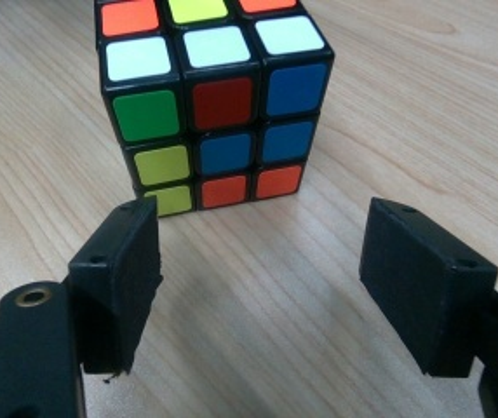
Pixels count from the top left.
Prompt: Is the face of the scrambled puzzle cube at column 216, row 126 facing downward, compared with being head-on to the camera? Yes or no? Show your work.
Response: Normal (right, down, forward): x=0.26, y=0.81, z=-0.52
Result: Yes

